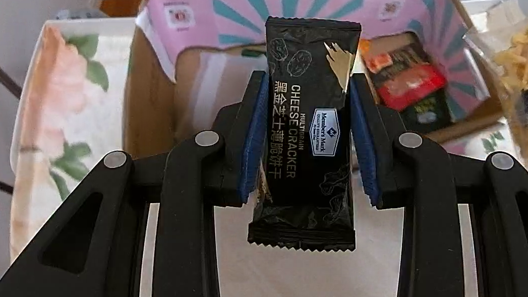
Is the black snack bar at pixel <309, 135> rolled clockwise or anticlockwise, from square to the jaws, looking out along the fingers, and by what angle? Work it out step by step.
Ends: upper <315, 19>; lower <302, 249>
Axis, lower to upper (right, down, forward): (0.08, -1.00, -0.03)
Fingers: (0.12, -0.67, 0.73)
Result: 4 degrees clockwise
